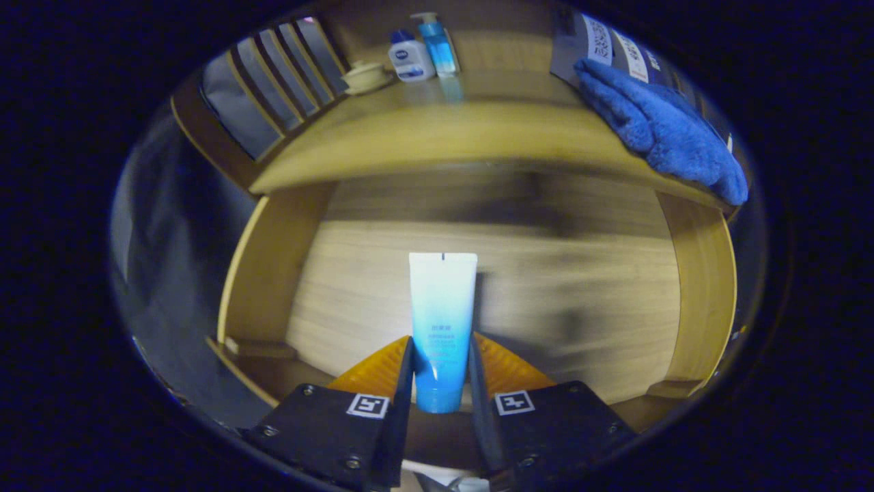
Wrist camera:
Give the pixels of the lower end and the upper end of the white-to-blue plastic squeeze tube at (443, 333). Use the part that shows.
(438, 412) and (448, 252)
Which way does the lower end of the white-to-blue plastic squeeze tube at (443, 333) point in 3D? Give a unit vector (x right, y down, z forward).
x=-0.05, y=1.00, z=-0.08
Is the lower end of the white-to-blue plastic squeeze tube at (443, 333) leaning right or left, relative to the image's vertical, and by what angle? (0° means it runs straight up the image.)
Left by 4 degrees
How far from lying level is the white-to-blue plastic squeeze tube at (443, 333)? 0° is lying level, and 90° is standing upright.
17 degrees
